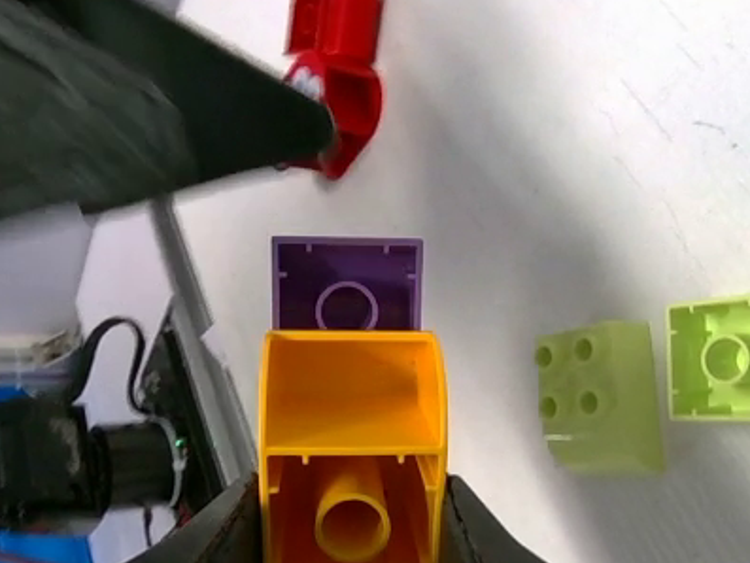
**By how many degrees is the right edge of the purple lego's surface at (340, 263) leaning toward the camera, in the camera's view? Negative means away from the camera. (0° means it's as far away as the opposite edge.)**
5

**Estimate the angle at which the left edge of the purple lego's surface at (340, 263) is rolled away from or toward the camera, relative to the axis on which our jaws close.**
Away by 1°.

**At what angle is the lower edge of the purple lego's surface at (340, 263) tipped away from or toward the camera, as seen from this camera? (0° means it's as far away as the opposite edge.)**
Away by 7°.

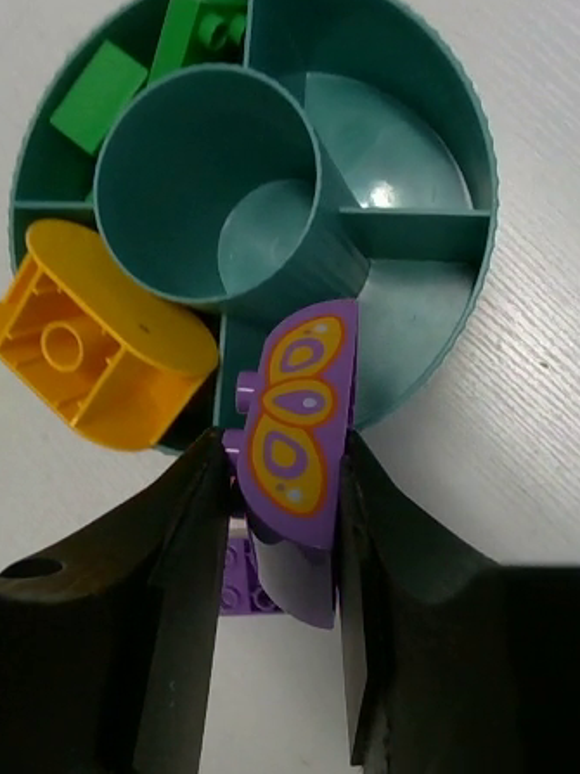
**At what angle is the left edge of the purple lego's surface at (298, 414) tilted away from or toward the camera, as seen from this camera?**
Away by 5°.

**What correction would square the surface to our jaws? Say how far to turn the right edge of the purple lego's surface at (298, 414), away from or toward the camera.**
Turn it away from the camera by 3°.

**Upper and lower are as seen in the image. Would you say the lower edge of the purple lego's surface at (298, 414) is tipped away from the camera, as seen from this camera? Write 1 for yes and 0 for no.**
0

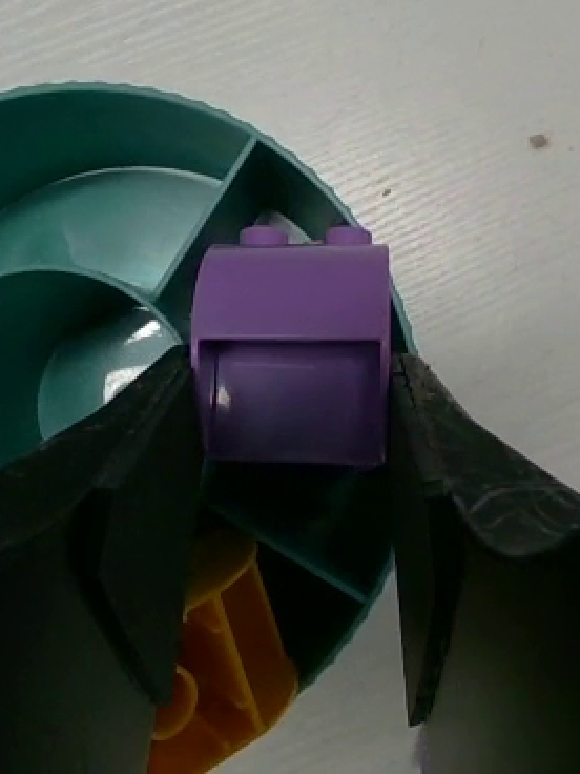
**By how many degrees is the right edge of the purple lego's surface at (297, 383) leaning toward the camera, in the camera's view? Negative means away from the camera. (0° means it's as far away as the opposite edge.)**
6

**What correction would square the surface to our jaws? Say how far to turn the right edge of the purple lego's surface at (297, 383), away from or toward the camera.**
Turn it away from the camera by 3°.

